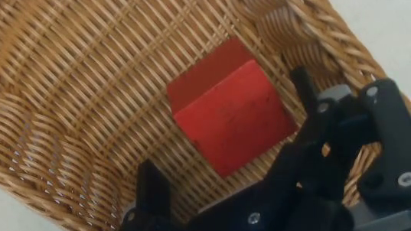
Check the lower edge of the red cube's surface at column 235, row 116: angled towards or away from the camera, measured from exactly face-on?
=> Away from the camera
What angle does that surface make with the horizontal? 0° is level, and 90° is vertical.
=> 4°
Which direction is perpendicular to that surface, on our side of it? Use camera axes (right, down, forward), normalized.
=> (0.10, 0.40, -0.91)
